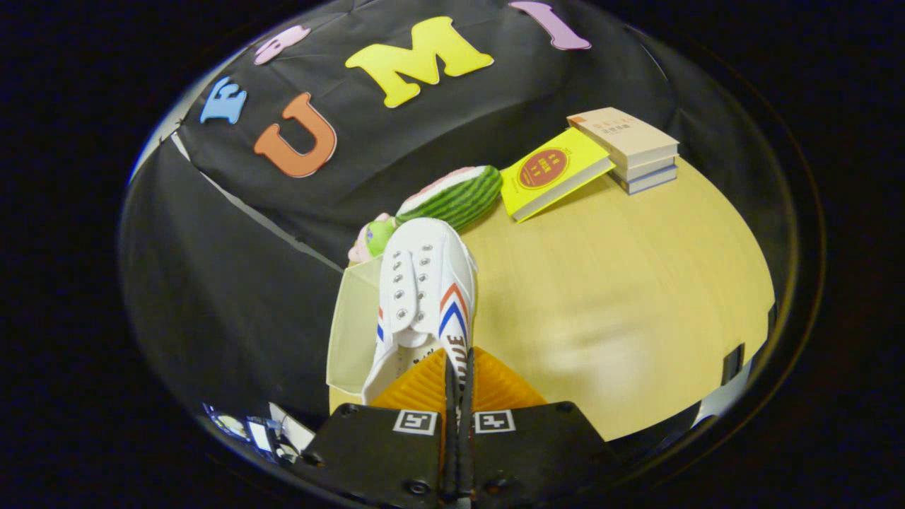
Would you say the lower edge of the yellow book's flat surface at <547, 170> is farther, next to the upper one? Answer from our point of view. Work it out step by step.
Normal (right, down, forward): x=-0.75, y=-0.36, z=-0.56
Result: No

